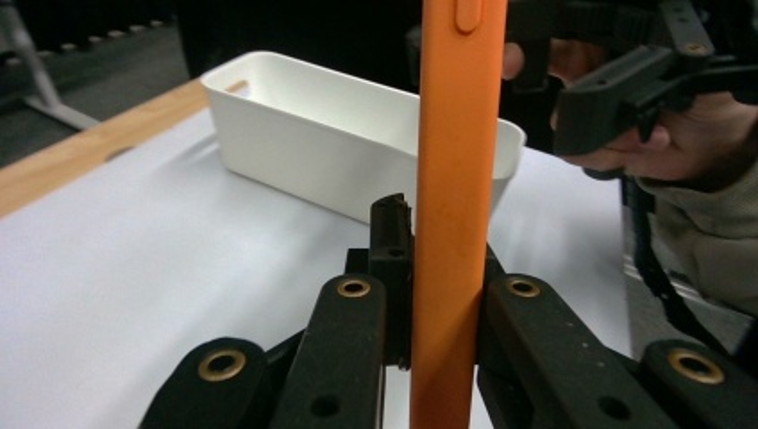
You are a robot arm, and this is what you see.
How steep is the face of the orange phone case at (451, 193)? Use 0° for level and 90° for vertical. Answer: 64 deg
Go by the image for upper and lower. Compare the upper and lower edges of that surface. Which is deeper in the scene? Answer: lower
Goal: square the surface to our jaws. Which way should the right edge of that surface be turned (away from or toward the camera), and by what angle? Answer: turn it away from the camera by 2 deg
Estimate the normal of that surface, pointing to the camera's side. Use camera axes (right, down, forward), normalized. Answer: x=-0.04, y=0.27, z=-0.96
